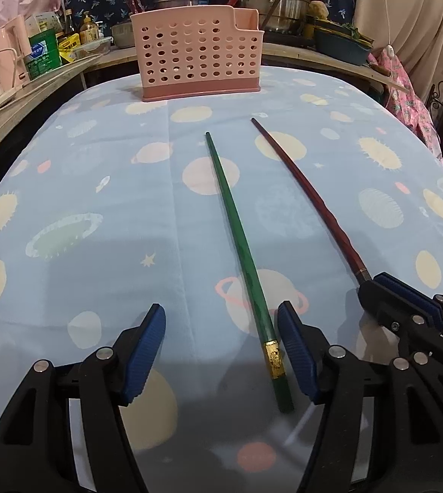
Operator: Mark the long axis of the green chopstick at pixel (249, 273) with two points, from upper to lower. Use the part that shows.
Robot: (206, 132) and (287, 413)
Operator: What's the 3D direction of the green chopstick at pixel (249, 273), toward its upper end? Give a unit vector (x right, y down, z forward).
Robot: [-0.20, -0.82, 0.54]
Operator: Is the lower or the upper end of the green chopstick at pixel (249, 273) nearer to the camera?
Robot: The lower end.
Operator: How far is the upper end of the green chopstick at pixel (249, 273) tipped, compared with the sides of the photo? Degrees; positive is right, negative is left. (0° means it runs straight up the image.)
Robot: -16
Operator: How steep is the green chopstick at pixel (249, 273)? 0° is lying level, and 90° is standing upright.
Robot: 1 deg.
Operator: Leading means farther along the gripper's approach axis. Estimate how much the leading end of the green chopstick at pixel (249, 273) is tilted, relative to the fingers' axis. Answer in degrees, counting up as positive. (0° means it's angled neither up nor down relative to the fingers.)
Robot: 41
